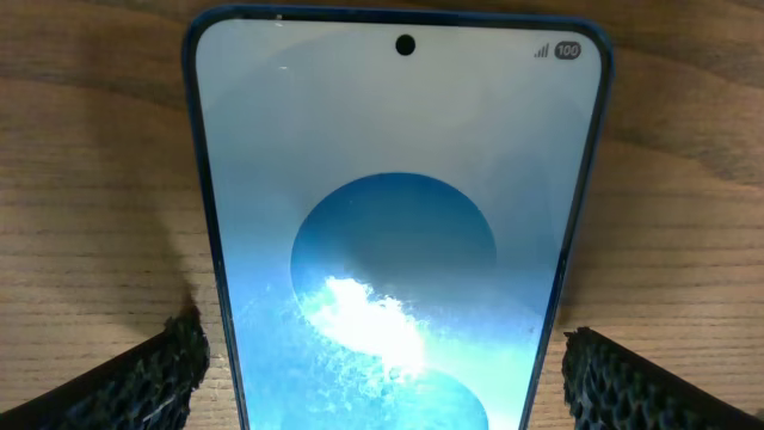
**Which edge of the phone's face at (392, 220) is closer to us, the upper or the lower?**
Upper

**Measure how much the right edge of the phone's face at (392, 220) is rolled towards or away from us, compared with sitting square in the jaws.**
Away by 4°

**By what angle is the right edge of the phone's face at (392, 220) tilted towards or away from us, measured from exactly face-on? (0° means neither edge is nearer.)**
Away by 6°

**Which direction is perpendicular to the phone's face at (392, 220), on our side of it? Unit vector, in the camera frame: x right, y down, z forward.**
(0.07, 0.36, -0.93)

